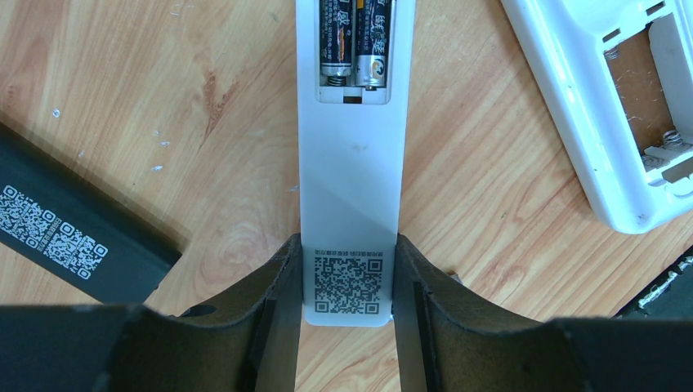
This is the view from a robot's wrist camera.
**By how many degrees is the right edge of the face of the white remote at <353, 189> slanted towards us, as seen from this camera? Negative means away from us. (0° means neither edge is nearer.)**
1

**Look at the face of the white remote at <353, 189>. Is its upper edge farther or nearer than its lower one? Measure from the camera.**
nearer

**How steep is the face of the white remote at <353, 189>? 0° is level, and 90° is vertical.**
1°

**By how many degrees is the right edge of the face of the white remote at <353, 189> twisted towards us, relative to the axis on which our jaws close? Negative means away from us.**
1

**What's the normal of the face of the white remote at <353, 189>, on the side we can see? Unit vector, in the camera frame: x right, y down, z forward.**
x=-0.03, y=0.33, z=-0.94

